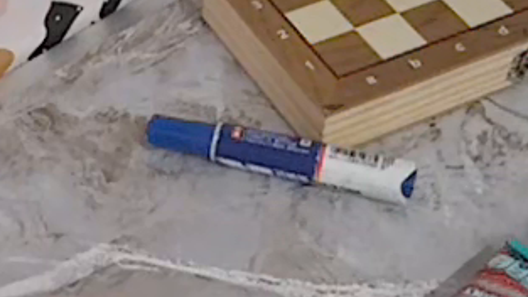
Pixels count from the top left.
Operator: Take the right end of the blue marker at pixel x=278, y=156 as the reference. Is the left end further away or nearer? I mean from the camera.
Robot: further away
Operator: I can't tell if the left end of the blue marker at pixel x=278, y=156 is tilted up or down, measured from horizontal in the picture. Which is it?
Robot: up
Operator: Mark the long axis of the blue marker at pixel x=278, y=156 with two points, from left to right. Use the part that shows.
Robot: x=147, y=127 and x=415, y=187
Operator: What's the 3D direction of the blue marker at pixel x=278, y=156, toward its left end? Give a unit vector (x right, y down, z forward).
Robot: [-0.97, -0.21, 0.15]
